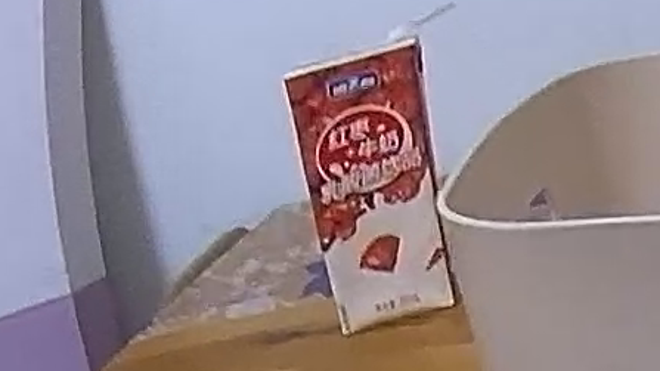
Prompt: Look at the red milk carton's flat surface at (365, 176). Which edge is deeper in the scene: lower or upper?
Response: the lower edge

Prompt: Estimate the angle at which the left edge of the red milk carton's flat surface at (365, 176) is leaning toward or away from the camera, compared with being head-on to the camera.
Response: 2 deg away from the camera

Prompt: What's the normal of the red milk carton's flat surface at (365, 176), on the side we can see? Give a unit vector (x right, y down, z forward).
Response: (-0.06, 0.27, -0.96)

